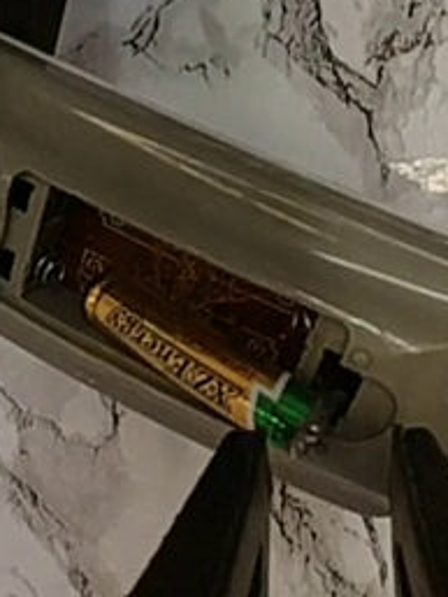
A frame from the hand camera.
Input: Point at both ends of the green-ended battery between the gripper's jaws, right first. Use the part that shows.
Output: (304, 429) and (90, 288)
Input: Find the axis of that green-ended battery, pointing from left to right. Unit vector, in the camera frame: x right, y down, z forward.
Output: [0.80, 0.49, -0.35]
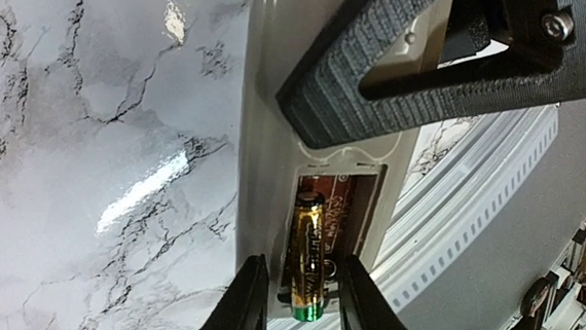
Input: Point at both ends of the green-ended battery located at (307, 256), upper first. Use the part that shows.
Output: (309, 192) and (306, 321)
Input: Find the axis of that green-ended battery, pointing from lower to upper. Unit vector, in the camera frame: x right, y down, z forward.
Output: [0.00, -0.94, -0.34]
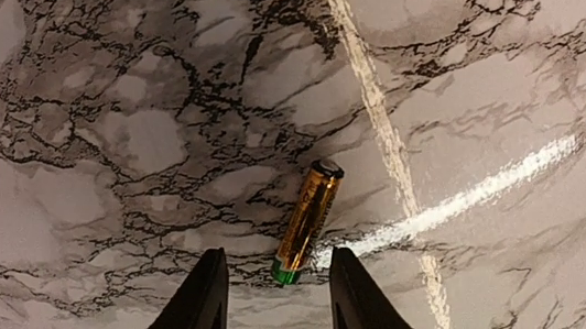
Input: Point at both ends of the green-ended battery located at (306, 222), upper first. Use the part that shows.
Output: (329, 160) and (281, 283)
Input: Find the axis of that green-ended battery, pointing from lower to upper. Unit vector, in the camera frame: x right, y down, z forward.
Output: [0.30, -0.89, -0.34]
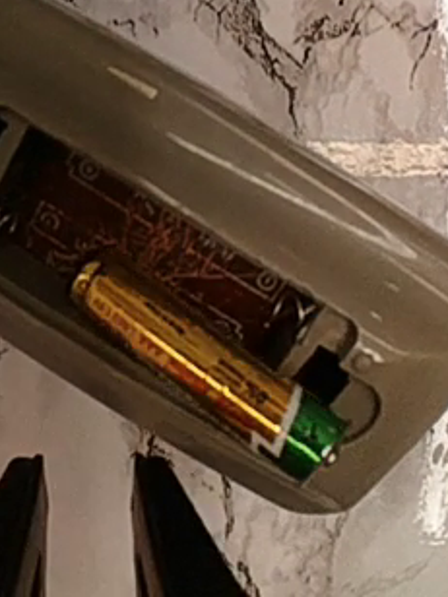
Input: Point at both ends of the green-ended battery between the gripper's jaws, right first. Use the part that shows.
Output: (333, 461) and (80, 272)
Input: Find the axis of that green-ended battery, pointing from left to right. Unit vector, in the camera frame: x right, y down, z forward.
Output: [0.80, 0.60, 0.02]
